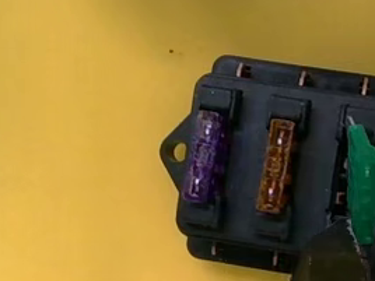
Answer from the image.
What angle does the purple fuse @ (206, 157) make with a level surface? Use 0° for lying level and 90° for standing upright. 2°
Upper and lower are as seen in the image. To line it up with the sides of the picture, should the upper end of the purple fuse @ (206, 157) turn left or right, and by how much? Turn it 10° left
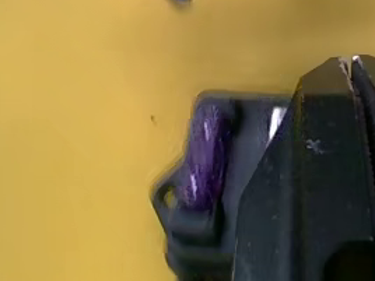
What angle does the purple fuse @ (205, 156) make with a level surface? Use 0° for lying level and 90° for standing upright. 6°
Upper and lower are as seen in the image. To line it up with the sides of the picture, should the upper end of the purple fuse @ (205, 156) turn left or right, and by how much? Turn it 10° left
